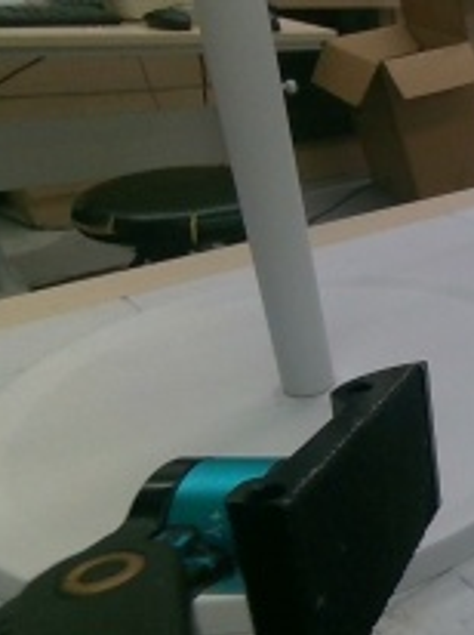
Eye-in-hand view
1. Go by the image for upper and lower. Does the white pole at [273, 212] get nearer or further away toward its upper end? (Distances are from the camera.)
nearer
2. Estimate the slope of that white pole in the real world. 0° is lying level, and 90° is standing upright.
89°
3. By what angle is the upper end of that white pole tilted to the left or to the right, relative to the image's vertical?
left by 12°
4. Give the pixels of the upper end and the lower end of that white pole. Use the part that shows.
[229, 0] and [311, 394]
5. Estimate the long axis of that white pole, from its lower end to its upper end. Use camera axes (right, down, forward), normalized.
x=-0.19, y=-0.90, z=-0.40
